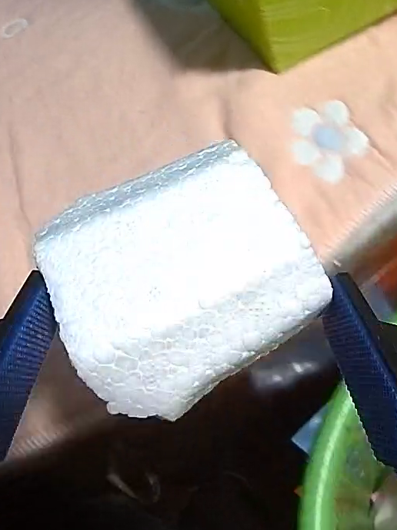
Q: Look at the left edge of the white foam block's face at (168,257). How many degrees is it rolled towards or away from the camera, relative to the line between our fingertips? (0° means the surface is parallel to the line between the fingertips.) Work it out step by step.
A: Normal (right, down, forward): x=-0.11, y=-0.39, z=-0.91
Line between the fingertips: x=1.00, y=0.00, z=0.02
Result: Away from the camera by 7 degrees.
